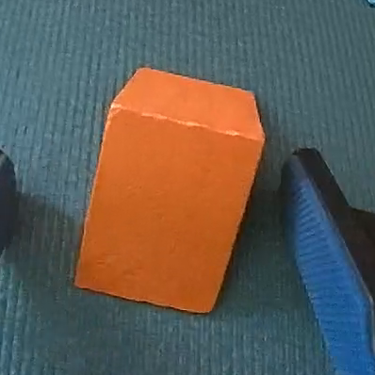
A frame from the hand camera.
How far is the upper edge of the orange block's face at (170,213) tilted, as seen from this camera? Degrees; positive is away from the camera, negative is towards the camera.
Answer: -27
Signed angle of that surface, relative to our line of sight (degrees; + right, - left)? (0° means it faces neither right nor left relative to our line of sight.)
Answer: -5
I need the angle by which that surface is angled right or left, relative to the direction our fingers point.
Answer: Left by 7 degrees.
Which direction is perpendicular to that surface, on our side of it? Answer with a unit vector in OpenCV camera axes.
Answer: x=-0.06, y=0.41, z=-0.91
